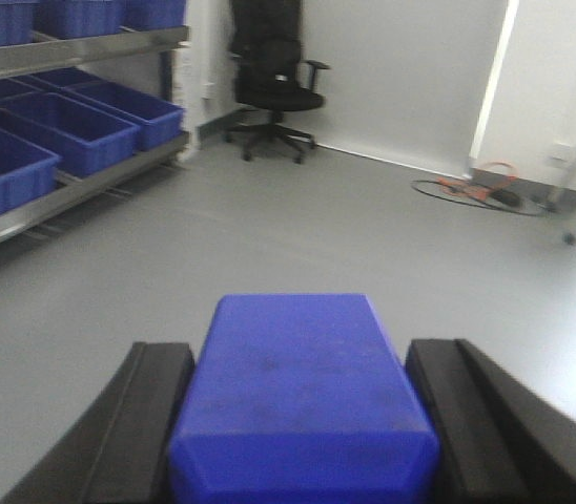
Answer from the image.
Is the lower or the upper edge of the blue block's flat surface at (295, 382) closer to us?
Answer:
the lower edge
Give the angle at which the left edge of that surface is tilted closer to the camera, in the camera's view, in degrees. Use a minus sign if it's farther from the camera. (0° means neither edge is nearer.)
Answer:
1
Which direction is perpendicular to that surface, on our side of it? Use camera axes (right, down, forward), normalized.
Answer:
x=0.01, y=-0.91, z=-0.41
